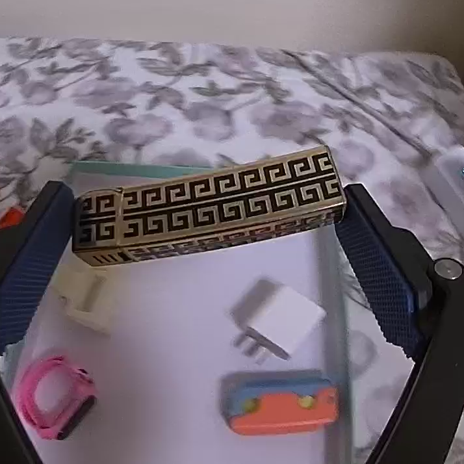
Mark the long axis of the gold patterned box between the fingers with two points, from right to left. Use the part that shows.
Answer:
column 339, row 178 and column 70, row 235
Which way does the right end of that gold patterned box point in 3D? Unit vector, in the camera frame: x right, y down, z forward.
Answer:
[0.98, -0.22, -0.05]
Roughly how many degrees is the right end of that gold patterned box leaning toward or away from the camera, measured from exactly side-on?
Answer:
7 deg toward the camera
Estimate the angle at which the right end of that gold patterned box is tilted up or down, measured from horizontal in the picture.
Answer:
12 deg up
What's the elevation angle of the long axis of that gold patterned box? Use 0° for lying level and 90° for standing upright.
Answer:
10 deg
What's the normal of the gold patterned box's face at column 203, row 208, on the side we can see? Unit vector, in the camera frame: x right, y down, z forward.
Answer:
[-0.12, -0.33, -0.94]
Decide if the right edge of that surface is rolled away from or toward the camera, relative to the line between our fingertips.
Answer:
Toward the camera
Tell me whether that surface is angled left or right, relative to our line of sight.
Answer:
Left
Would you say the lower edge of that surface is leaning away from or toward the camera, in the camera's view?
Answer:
Toward the camera
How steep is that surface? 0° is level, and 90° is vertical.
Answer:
13 deg
